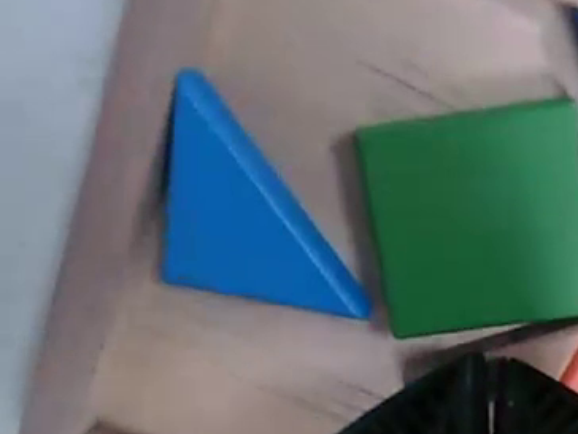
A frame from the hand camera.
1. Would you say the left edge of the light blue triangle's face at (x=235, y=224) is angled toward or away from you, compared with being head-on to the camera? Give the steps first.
Normal (right, down, forward): x=-0.33, y=0.19, z=-0.92
Result: away
